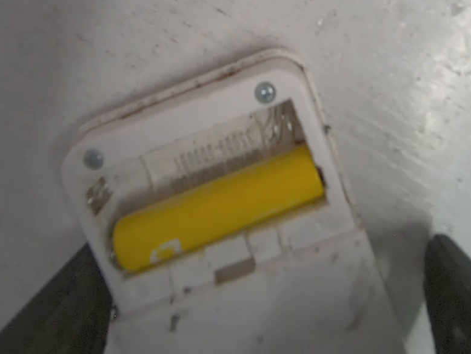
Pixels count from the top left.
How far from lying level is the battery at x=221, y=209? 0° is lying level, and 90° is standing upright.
4°
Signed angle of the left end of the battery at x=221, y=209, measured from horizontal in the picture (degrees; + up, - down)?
-23
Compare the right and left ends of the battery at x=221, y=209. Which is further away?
the left end
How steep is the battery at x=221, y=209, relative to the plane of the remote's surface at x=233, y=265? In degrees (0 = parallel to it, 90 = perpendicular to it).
1°
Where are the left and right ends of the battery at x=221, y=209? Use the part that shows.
x=114, y=256 and x=318, y=168
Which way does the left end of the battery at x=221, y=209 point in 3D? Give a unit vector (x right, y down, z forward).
[-0.92, 0.35, 0.18]
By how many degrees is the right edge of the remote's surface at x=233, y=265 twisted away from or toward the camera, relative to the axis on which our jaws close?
toward the camera by 3°
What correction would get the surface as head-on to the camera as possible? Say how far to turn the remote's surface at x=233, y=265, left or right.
turn it right by 6°
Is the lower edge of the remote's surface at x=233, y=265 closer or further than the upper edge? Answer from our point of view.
further
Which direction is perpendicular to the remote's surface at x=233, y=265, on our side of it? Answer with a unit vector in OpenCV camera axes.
[-0.09, 0.29, -0.95]
